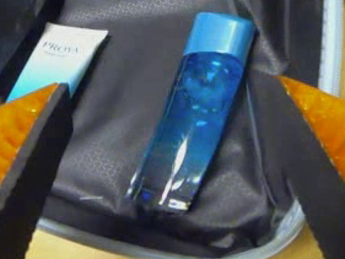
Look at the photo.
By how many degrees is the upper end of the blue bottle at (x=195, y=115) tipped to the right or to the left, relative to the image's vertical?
To the right by 20 degrees
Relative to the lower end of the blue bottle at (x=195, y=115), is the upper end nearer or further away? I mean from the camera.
Further away
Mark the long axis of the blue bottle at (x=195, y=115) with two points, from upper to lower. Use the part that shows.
(x=228, y=15) and (x=156, y=212)
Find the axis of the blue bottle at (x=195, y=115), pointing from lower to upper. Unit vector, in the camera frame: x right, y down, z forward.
[0.30, -0.95, 0.12]
